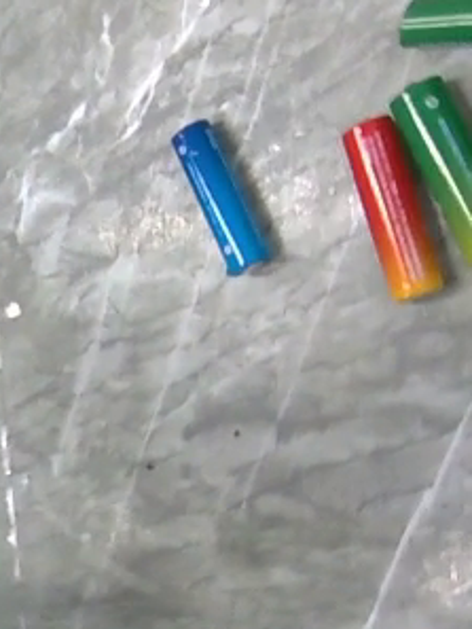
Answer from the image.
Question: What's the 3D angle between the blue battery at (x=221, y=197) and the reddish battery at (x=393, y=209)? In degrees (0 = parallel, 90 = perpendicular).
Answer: 7 degrees

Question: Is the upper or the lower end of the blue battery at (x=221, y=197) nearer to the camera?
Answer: lower

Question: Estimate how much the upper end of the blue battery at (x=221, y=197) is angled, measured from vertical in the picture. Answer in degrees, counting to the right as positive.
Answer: -25

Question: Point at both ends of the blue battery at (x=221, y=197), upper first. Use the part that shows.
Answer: (x=187, y=125) and (x=255, y=268)

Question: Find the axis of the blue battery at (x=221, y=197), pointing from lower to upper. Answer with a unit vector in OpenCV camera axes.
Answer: x=-0.41, y=-0.90, z=0.16

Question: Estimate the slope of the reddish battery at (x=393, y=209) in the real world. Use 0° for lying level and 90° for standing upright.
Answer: 1 degree

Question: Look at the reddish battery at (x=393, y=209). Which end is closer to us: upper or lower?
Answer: lower

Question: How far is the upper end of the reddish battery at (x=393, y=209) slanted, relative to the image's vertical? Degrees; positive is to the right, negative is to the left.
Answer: -17

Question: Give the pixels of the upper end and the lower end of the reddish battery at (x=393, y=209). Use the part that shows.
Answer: (x=366, y=120) and (x=420, y=297)

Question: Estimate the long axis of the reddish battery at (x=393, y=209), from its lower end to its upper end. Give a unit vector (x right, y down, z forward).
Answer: x=-0.30, y=-0.95, z=0.13

